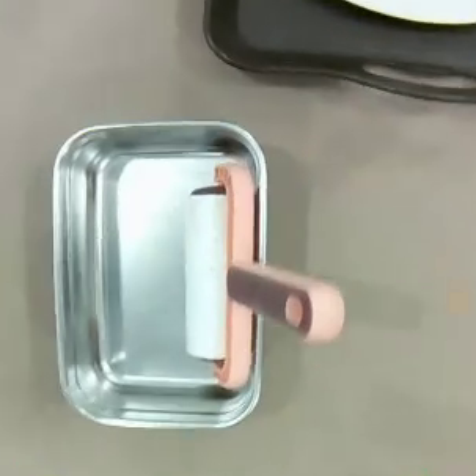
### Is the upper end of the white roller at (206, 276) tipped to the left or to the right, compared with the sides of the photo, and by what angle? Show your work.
Ends: upper (205, 193); lower (207, 359)
Result: To the left by 1 degree

